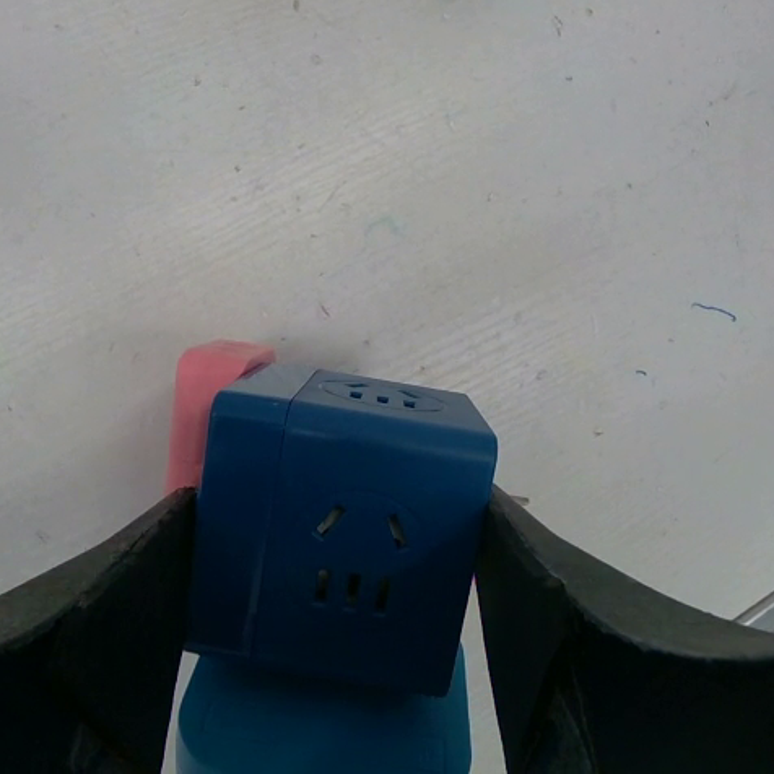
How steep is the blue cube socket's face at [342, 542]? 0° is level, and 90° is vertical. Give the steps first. Normal (right, down, forward): x=0.00, y=0.07, z=-1.00
Up: x=0.27, y=0.08, z=-0.96
Result: 16 degrees
